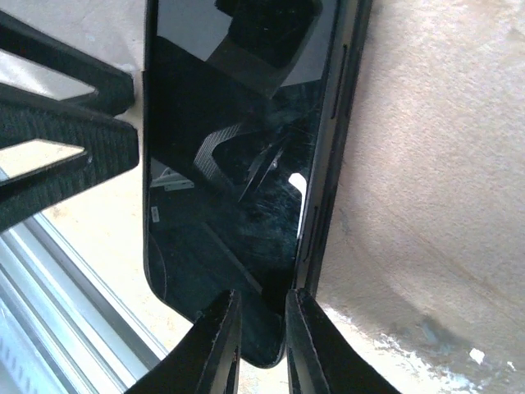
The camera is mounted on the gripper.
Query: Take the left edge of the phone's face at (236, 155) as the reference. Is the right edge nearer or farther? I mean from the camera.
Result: Nearer
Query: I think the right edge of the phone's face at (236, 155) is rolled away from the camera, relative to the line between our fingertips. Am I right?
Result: No
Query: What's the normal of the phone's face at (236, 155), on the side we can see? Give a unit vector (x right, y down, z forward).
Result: x=-0.53, y=0.15, z=-0.84
